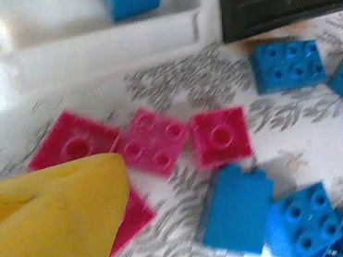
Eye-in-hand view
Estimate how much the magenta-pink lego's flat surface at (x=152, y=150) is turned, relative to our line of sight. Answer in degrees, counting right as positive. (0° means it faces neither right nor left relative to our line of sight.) 1
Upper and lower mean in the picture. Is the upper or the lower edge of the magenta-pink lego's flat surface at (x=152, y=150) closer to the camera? The lower edge
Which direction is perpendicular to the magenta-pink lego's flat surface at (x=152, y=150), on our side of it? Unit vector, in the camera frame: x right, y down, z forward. x=0.07, y=-0.20, z=-0.98
